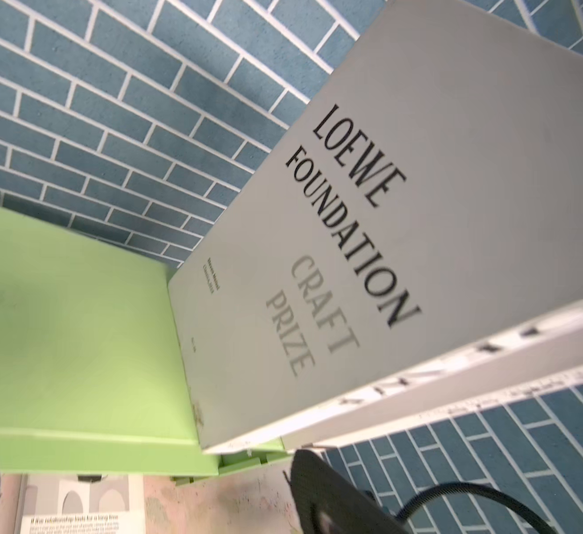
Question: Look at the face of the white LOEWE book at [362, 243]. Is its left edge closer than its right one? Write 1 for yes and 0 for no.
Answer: 0

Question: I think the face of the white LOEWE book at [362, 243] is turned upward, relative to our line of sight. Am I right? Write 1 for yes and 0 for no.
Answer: 1

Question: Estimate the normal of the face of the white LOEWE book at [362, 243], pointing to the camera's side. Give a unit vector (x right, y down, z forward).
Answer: x=-0.60, y=-0.18, z=-0.78

